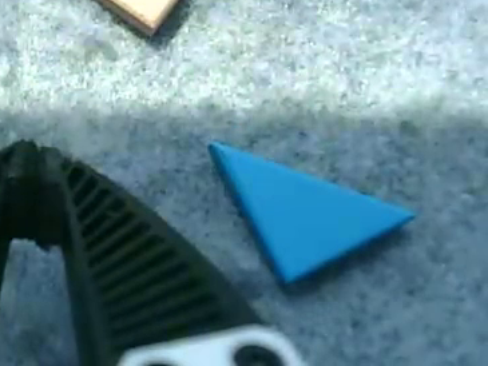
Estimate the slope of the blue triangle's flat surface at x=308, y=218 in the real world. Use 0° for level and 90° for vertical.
1°
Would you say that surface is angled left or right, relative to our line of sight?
right
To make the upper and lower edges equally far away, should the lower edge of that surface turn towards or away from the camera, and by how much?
turn it 3° away from the camera
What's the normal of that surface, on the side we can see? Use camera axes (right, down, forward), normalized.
(0.24, -0.09, -0.97)
